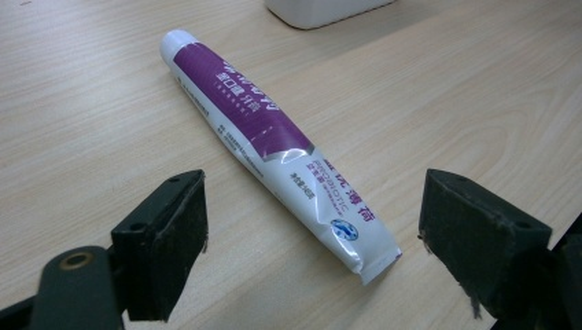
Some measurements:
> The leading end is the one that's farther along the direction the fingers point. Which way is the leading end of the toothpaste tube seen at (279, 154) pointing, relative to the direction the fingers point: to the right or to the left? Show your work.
Ends: upper (167, 33); lower (386, 269)
Axis, lower to upper (right, down, forward): x=-0.62, y=-0.66, z=0.43
Fingers: x=0.00, y=-0.30, z=0.95
Result: left
